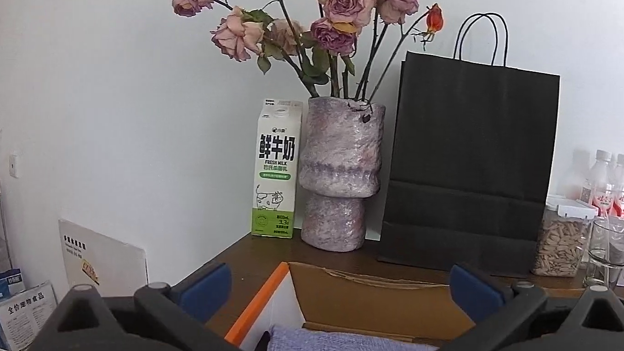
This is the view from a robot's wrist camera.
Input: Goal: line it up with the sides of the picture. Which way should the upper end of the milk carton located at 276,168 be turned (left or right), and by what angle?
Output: Turn it left by 4°.
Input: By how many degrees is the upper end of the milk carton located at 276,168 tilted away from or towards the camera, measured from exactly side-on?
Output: Towards the camera by 7°.
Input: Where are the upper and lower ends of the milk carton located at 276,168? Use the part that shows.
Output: 282,99 and 272,237
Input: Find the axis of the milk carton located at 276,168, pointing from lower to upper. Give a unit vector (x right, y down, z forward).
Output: x=0.08, y=-0.99, z=-0.13
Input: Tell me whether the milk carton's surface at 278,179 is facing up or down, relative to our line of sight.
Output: Down.
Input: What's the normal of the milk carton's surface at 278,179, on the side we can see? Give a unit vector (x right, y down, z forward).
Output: x=-0.02, y=0.14, z=-0.99
